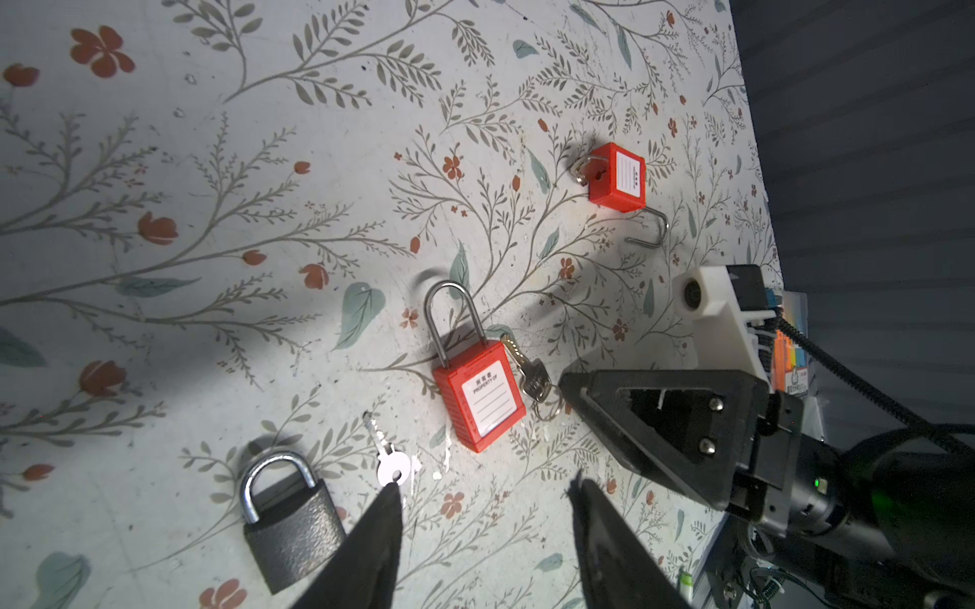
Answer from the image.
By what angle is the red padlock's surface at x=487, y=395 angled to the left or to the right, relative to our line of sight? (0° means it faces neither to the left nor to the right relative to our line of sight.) Right by 34 degrees.
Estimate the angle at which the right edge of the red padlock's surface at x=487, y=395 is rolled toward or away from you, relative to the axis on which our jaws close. Away by 33 degrees.
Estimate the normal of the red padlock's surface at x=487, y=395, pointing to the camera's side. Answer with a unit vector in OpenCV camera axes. (0.55, -0.04, -0.83)
